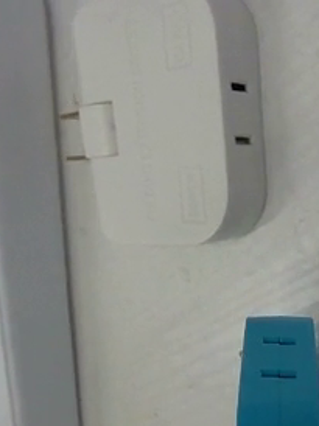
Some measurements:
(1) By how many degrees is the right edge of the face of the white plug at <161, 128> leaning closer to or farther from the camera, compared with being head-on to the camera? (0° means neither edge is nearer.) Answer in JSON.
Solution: {"direction": "closer", "degrees": 45}
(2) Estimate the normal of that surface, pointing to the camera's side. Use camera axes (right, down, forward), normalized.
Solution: [-0.71, 0.09, -0.70]
